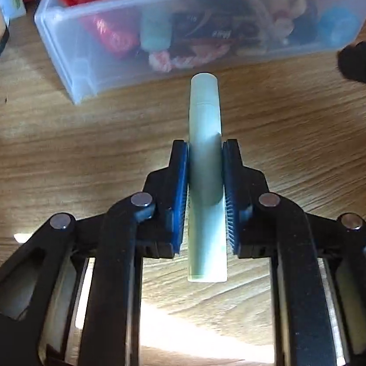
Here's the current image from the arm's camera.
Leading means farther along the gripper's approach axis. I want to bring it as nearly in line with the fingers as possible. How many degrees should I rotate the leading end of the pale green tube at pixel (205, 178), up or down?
Turn it 32 degrees down.
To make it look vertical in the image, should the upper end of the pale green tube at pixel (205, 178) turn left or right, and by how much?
Turn it 1 degree right.
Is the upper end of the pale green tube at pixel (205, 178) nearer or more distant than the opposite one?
More distant.
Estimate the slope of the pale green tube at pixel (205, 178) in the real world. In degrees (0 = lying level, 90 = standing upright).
1 degree.
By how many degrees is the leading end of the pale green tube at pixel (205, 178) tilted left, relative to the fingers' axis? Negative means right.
0
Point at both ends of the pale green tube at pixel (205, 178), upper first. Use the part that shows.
(204, 73) and (206, 282)
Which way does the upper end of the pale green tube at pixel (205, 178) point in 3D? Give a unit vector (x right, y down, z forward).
(0.04, -0.94, 0.35)
